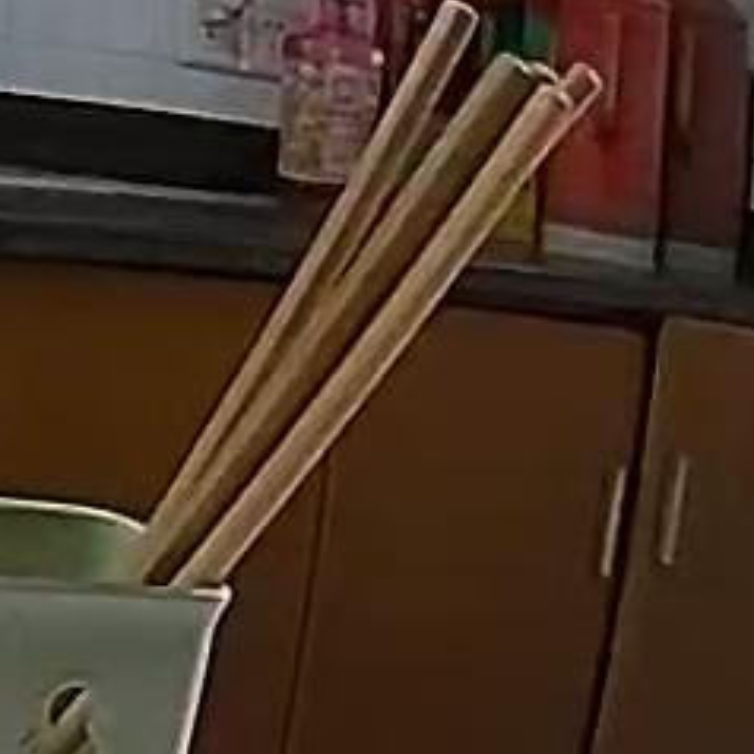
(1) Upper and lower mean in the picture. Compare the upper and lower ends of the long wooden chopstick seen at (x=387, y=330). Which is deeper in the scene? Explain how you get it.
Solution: Ends: upper (x=577, y=59); lower (x=185, y=595)
Axis, lower to upper (right, down, forward): (0.62, -0.77, -0.16)
Result: lower
